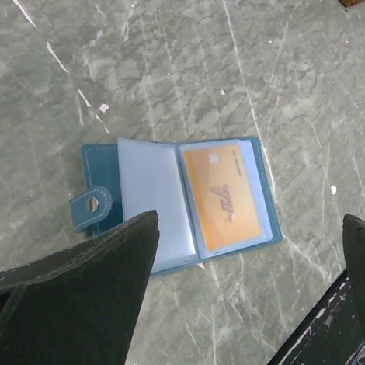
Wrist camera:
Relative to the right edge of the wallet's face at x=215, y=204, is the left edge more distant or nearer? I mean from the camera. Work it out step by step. Normal (right, down, forward): (0.30, -0.21, -0.93)
Result: nearer
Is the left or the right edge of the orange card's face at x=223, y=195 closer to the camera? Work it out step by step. Normal (right, down, forward): (0.29, -0.22, -0.93)
Result: left
